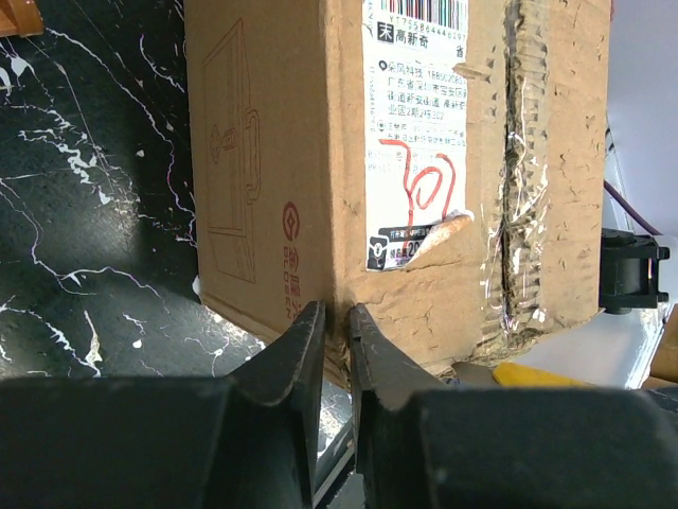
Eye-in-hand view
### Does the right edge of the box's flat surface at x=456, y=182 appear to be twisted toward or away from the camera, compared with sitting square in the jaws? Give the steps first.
Normal (right, down, forward): (0.54, 0.08, -0.84)
Line between the fingertips: (1.00, 0.01, 0.00)
Result: away

